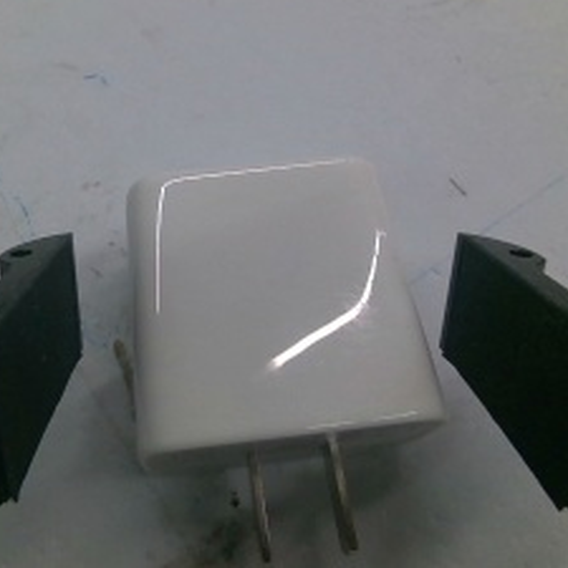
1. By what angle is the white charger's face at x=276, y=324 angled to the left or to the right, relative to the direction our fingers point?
3° left
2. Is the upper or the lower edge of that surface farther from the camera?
Upper
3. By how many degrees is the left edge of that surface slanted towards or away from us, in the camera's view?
4° towards
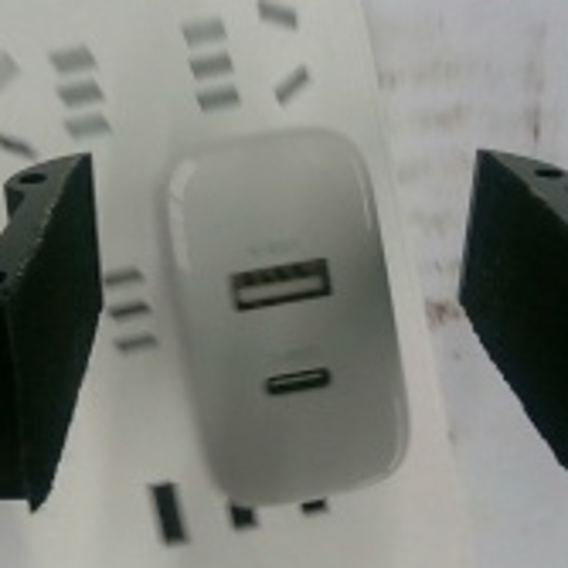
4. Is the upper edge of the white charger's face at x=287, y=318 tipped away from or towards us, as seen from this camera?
Towards
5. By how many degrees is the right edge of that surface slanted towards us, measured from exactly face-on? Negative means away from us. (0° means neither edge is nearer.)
-6
